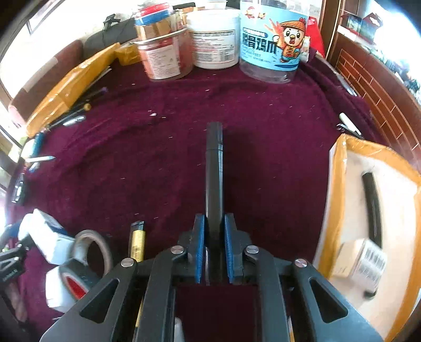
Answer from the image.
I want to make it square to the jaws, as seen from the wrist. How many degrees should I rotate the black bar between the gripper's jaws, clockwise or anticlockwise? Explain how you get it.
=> Ends: upper (214, 122); lower (214, 282)
Axis, lower to upper (right, down, forward): (0.01, -0.89, 0.46)
Fingers: (0.00, -0.22, 0.98)
Result: 0°
